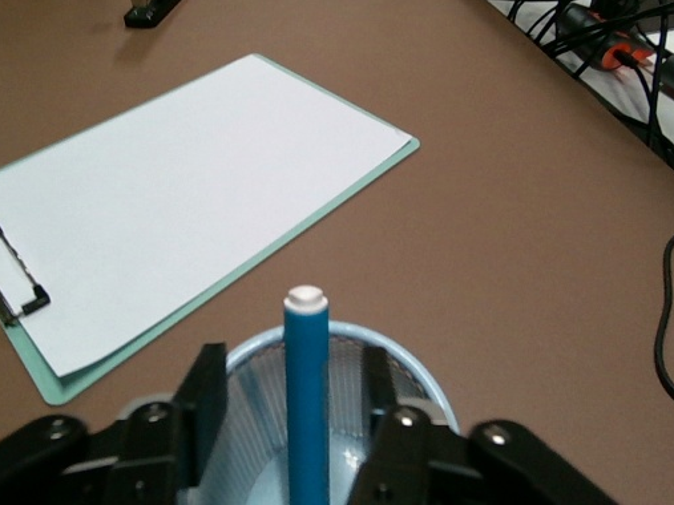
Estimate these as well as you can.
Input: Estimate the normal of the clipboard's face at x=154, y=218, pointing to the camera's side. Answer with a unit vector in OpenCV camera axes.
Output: [-0.01, -0.65, -0.76]
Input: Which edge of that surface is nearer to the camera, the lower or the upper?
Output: the lower edge
